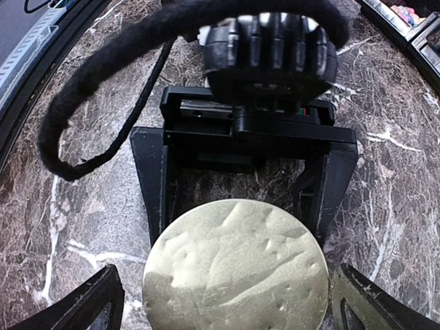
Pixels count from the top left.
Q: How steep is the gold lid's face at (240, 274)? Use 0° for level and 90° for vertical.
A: 3 deg
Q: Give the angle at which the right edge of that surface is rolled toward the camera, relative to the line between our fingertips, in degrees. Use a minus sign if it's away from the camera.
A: -1
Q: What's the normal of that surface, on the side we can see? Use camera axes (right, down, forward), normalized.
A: [-0.01, -0.45, -0.90]
